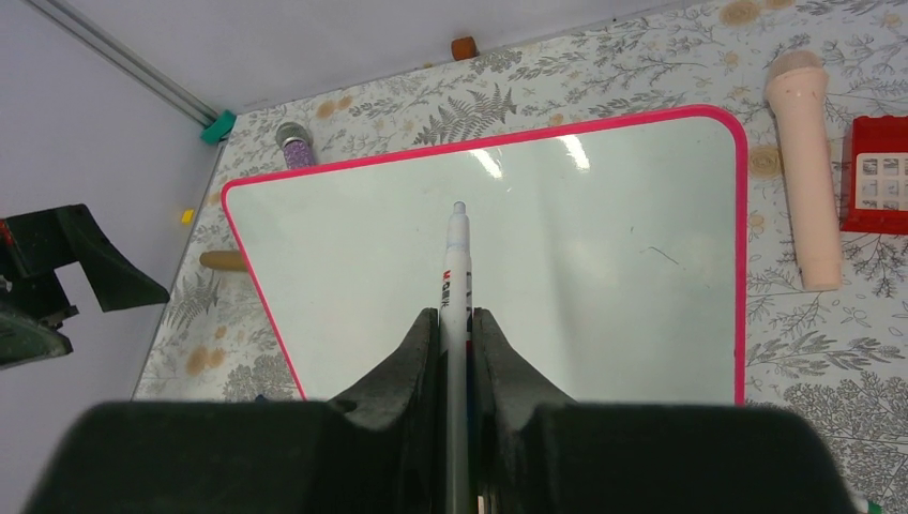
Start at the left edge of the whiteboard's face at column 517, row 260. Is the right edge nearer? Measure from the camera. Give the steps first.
Normal (right, down, forward): [-0.40, 0.40, -0.82]
Result: Yes

